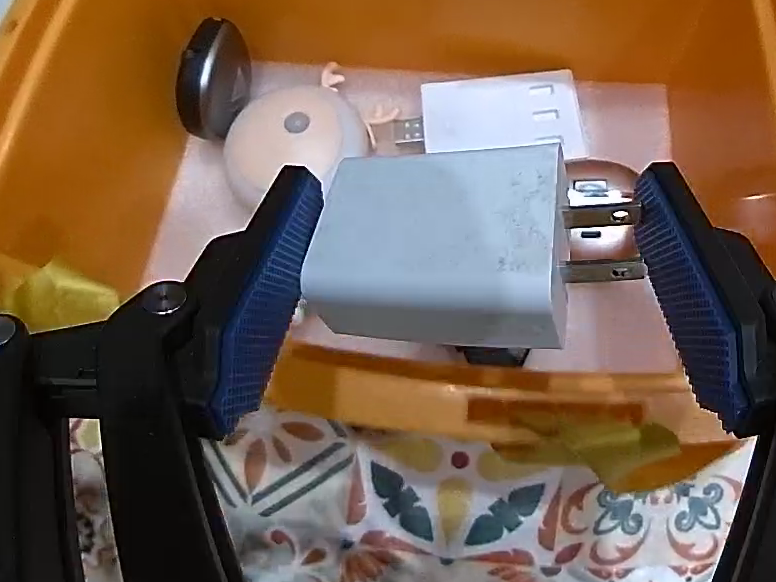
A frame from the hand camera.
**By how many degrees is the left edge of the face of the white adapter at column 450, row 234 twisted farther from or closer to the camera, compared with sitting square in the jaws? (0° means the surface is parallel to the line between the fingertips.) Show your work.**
Normal (right, down, forward): [-0.28, -0.21, -0.94]
Line between the fingertips: [0.99, 0.03, -0.14]
Result: Farther from the camera by 9°.

